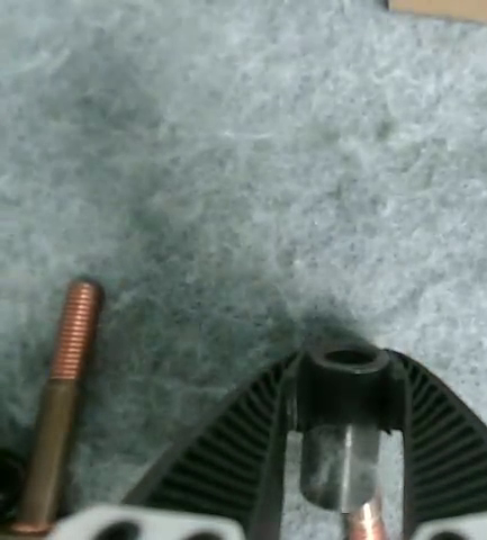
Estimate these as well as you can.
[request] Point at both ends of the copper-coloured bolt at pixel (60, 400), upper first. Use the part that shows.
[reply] (87, 281) and (33, 533)
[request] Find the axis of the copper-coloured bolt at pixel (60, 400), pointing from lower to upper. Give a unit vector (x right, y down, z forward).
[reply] x=0.15, y=-0.97, z=0.18
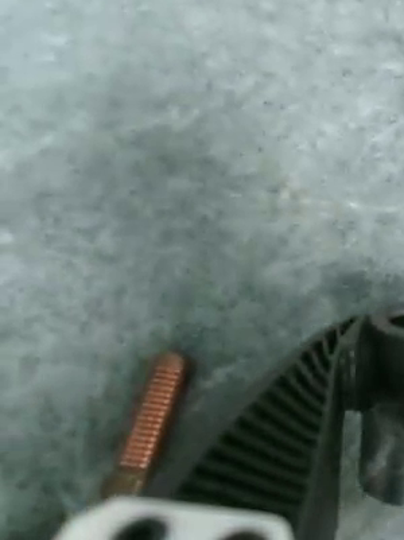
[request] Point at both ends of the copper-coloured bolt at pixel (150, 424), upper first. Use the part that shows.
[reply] (177, 354) and (122, 501)
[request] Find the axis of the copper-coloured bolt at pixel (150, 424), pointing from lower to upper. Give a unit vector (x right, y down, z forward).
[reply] x=0.32, y=-0.92, z=0.24
